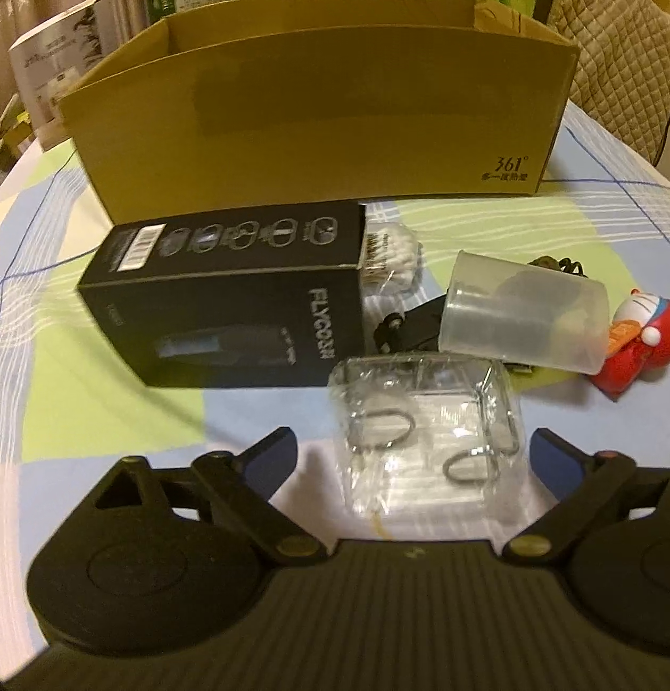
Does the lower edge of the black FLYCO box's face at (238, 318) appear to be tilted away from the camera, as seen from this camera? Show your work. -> Normal (right, down, forward): (-0.02, 0.78, -0.63)
Result: yes
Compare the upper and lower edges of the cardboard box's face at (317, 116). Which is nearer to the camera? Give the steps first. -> Normal (right, down, forward): (0.08, 0.86, -0.50)
Result: upper
